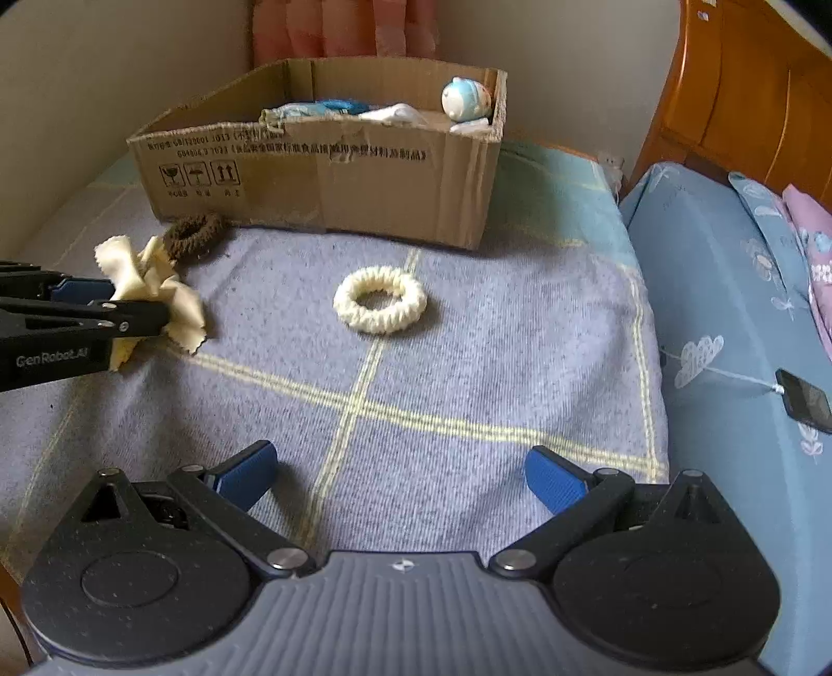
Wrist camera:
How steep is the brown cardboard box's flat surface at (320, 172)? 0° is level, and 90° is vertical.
89°

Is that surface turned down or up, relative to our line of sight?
down

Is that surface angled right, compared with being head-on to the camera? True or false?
false

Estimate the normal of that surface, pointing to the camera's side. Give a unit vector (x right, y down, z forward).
x=-0.19, y=0.76, z=-0.62

